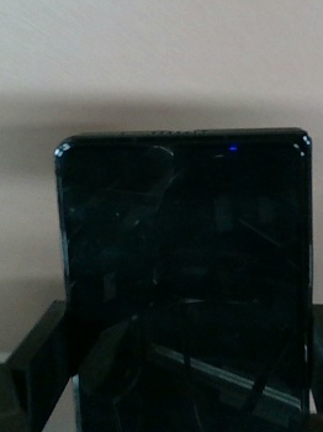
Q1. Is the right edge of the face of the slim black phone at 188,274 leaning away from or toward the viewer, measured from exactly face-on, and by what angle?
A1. toward by 8°

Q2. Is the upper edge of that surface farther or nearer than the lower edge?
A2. nearer

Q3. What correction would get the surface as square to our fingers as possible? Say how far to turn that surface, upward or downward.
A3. turn it up by 4°

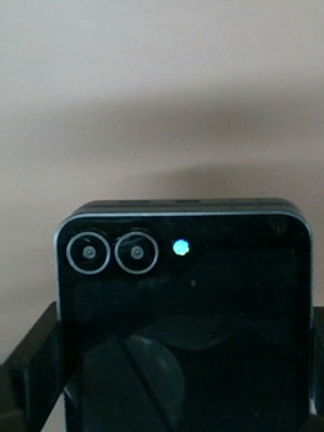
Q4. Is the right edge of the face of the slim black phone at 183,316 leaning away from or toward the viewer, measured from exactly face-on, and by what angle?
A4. toward by 3°

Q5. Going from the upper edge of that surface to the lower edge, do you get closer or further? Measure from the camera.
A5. further

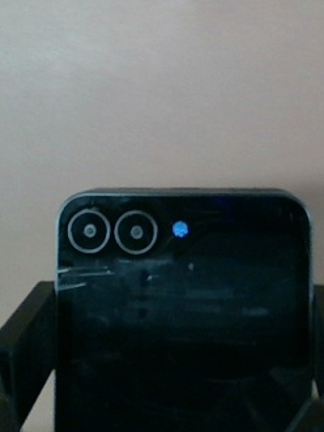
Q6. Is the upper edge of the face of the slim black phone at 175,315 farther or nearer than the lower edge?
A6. nearer

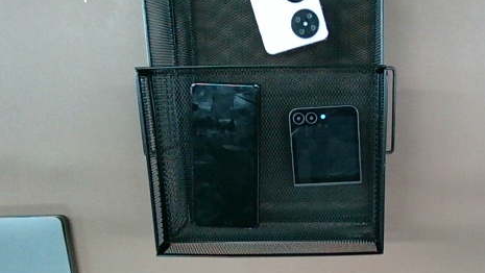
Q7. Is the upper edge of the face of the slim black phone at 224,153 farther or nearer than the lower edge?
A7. nearer

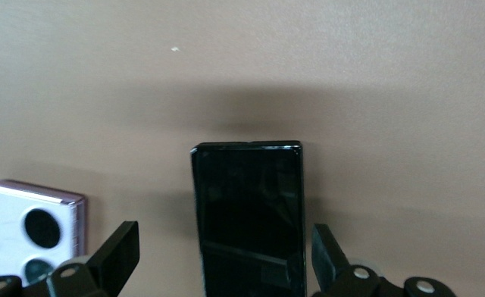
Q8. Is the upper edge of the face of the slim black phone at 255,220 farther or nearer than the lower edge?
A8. nearer

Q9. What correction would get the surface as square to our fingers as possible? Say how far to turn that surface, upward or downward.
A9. turn it up by 4°

